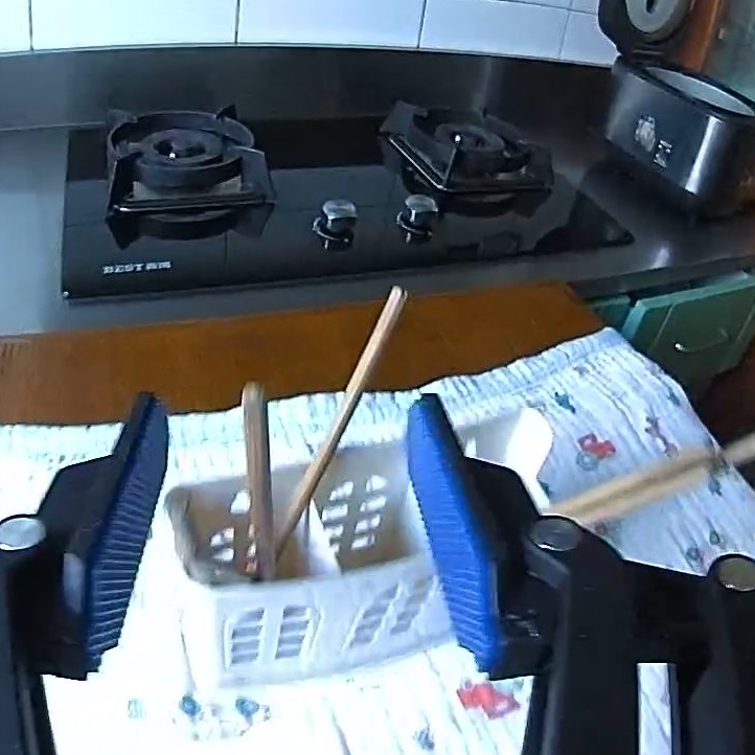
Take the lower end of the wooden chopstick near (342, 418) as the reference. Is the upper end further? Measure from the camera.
no
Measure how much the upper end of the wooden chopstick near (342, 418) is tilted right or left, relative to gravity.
right by 16°
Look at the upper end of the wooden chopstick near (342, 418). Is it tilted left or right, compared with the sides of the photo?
right
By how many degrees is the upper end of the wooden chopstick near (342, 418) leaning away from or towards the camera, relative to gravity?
away from the camera by 27°
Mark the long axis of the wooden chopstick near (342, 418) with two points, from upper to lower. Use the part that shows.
(402, 288) and (278, 546)
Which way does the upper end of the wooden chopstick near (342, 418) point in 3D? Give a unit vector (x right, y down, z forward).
[0.41, -0.88, -0.22]
